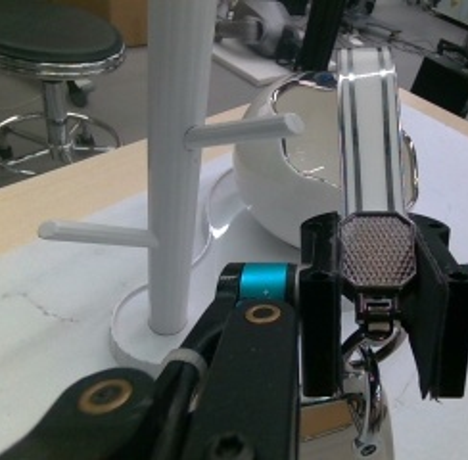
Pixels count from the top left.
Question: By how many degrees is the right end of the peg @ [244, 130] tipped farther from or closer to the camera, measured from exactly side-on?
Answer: closer by 52°

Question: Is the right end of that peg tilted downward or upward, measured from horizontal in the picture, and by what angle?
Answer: up by 8°

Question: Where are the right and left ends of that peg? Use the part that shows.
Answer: [302, 123] and [184, 139]

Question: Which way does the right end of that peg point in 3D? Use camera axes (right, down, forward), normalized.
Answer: x=0.60, y=0.07, z=-0.80

